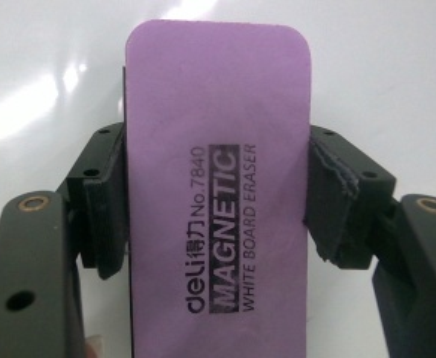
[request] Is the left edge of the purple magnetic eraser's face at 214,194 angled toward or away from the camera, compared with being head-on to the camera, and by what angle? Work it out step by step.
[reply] Normal (right, down, forward): x=0.18, y=0.07, z=-0.98
Result: toward by 10°
